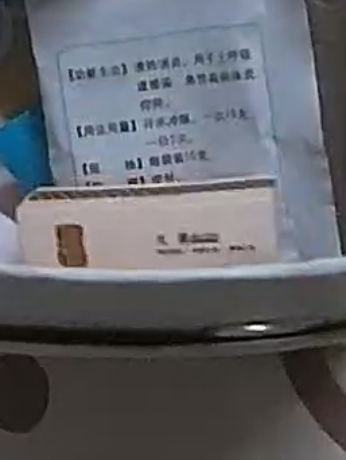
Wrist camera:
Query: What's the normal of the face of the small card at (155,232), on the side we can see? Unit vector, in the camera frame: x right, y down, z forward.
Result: x=-0.15, y=0.04, z=-0.99
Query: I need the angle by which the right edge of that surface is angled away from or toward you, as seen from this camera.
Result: 10° toward
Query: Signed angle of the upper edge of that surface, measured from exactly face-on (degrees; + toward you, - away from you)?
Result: 2
